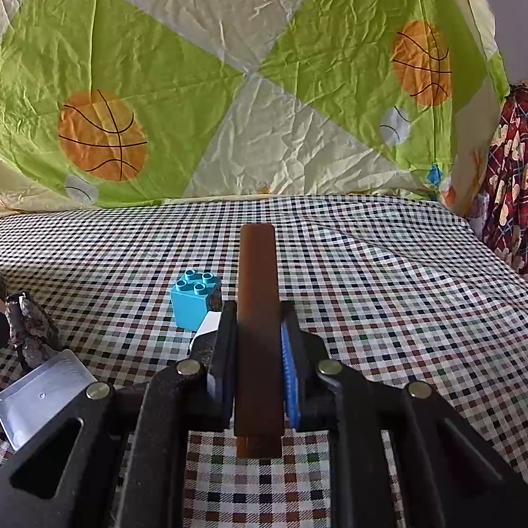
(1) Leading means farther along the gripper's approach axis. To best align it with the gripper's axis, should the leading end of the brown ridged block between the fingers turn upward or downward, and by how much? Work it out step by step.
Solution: Ends: upper <258, 224>; lower <258, 458>
Axis, lower to upper (right, down, forward): x=-0.01, y=-0.78, z=0.62
Fingers: x=-0.03, y=-0.35, z=0.93
Result: Turn it 31° down.
